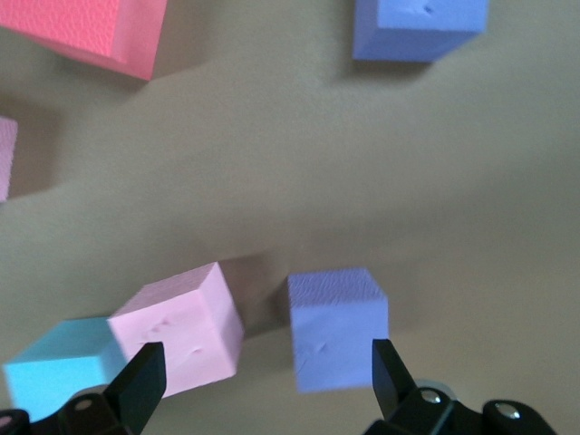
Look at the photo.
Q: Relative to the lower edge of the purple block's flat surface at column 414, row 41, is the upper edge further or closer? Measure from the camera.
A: Closer
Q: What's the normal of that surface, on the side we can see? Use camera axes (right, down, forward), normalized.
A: x=-0.01, y=0.99, z=0.12
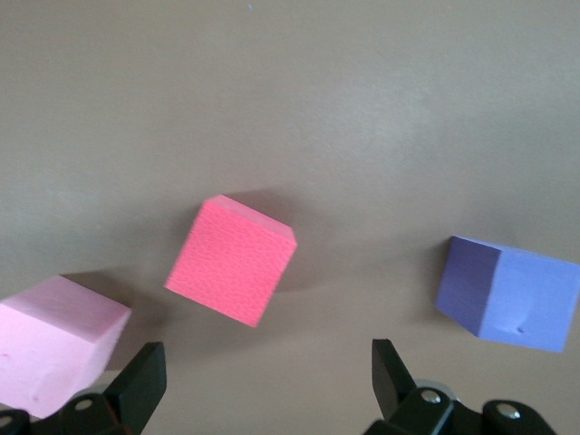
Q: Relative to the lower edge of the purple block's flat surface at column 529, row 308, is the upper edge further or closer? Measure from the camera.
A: Closer
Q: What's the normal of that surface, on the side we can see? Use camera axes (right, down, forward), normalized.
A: x=0.03, y=0.10, z=-0.99
